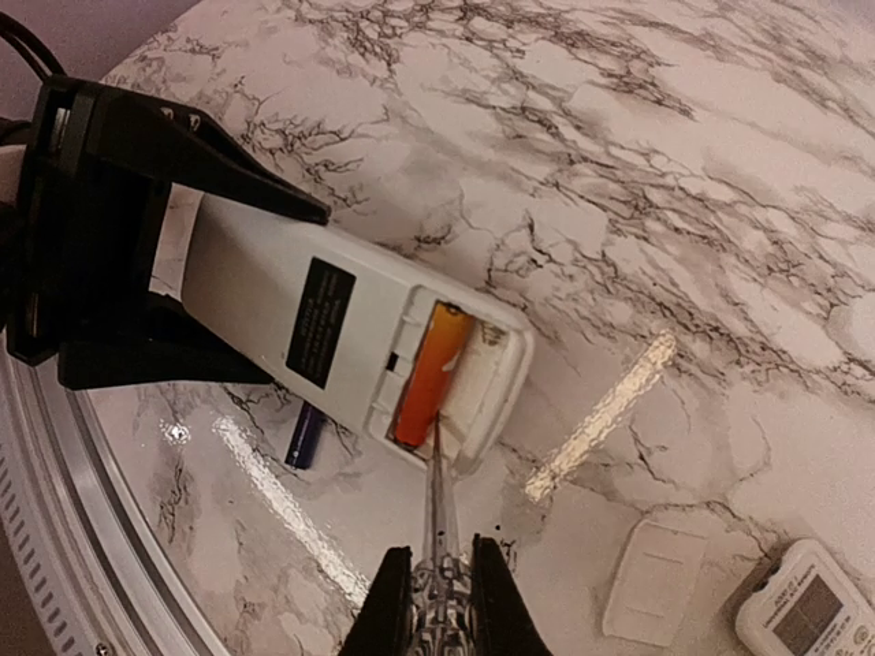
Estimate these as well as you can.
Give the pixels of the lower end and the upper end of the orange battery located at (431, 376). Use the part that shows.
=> (403, 444) and (458, 309)
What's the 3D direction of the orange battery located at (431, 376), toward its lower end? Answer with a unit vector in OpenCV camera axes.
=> [-0.35, 0.90, 0.28]
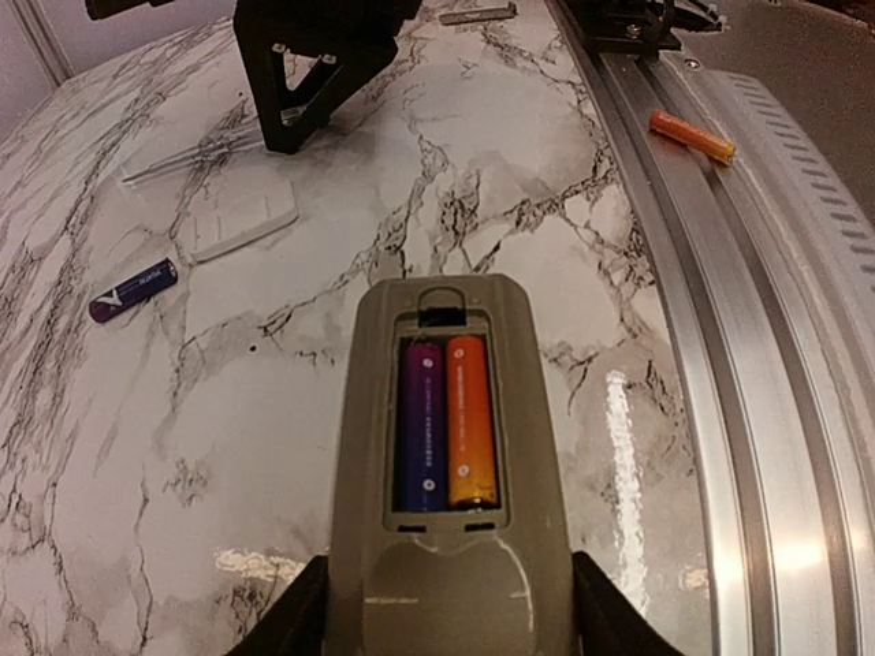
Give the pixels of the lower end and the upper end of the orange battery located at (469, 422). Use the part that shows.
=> (473, 508) and (464, 336)
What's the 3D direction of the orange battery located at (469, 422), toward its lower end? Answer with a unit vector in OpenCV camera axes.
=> [0.01, 0.73, -0.69]
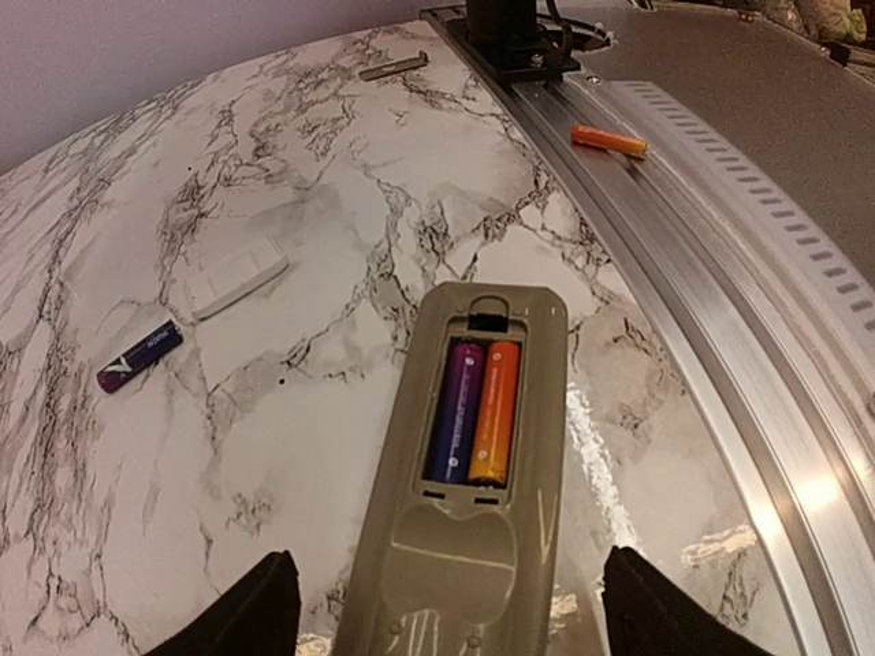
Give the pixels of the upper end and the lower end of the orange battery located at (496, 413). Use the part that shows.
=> (505, 341) and (487, 485)
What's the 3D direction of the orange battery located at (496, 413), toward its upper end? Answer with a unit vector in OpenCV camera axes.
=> [0.18, -0.78, 0.60]
